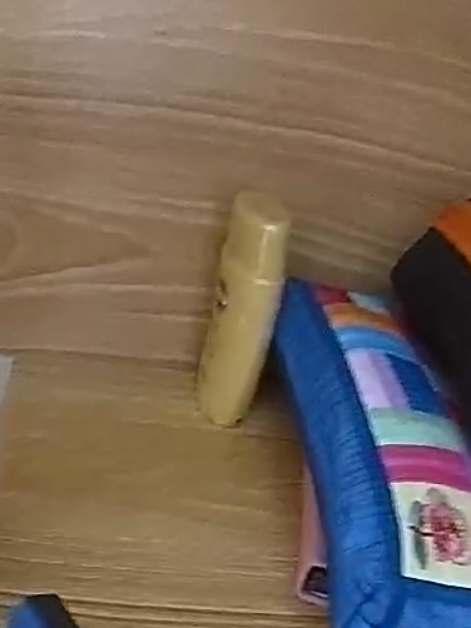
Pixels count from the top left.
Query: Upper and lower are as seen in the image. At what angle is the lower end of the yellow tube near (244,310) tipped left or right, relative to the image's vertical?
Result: 11° left
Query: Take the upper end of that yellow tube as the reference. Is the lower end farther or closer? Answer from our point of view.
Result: farther
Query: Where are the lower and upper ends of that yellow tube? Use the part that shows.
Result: (217,426) and (264,193)
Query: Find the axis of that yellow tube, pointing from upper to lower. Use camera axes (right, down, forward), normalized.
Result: [-0.20, 0.87, 0.46]
